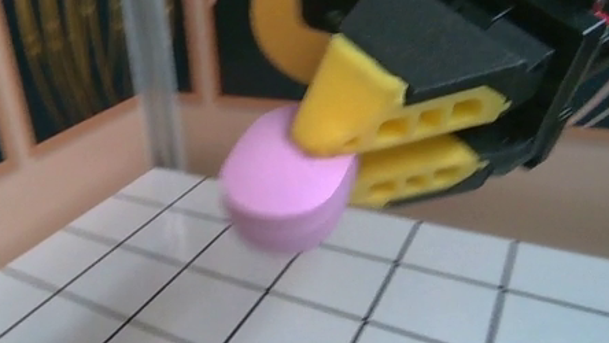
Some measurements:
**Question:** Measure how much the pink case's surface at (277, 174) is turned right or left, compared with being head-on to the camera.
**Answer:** Right by 2 deg.

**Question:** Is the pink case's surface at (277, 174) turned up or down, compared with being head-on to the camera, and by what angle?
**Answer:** Up by 42 deg.

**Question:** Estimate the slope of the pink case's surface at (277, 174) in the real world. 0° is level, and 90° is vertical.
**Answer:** 22 deg.

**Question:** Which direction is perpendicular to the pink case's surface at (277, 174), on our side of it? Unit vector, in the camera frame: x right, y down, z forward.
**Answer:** (0.06, -0.67, -0.74)

